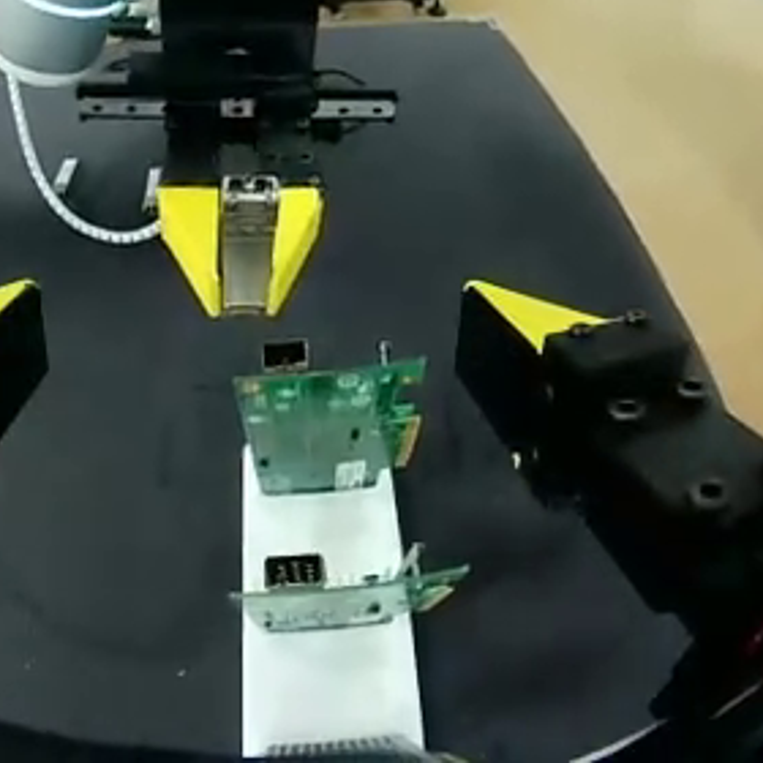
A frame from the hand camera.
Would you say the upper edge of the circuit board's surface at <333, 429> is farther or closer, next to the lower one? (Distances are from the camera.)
Closer.
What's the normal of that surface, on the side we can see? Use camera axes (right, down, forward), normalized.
(0.19, 0.85, -0.49)
